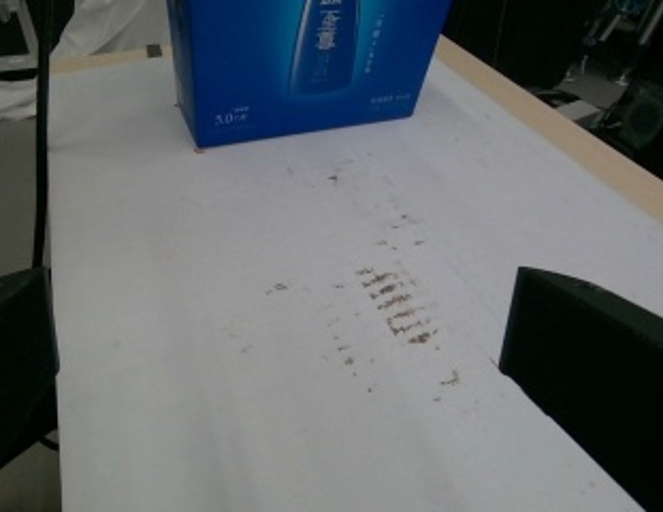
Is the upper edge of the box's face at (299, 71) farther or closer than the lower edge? closer
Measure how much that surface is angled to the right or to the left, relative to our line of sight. right by 23°
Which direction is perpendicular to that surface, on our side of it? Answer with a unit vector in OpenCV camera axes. x=0.38, y=0.70, z=-0.61
